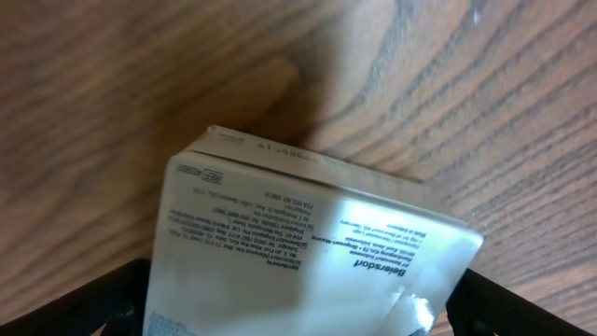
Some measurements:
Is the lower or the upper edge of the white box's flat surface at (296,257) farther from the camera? the lower edge
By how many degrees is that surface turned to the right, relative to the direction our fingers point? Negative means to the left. 1
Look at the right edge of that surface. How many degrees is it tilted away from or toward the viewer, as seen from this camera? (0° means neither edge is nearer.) 0°
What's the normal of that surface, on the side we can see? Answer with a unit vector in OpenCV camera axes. x=0.01, y=0.28, z=-0.96
